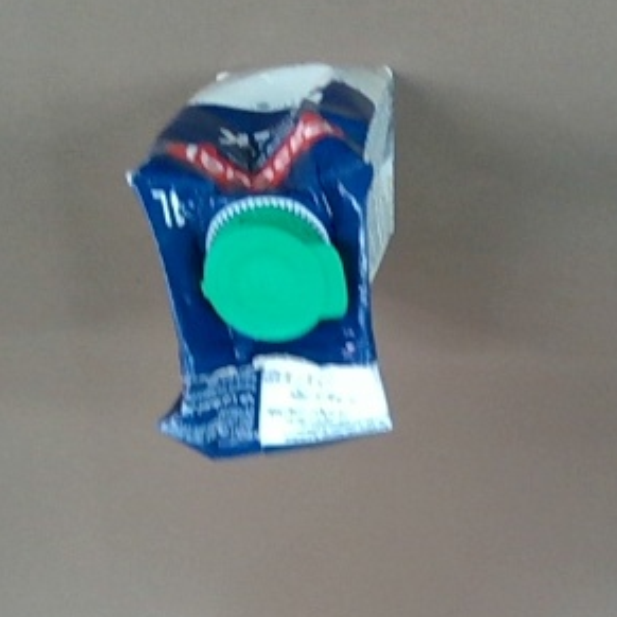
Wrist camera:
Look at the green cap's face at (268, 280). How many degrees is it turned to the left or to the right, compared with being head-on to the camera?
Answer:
12 degrees to the left
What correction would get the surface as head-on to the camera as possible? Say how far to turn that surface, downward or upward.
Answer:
turn it 24 degrees upward
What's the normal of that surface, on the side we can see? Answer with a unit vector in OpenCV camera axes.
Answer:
x=-0.14, y=0.43, z=-0.89
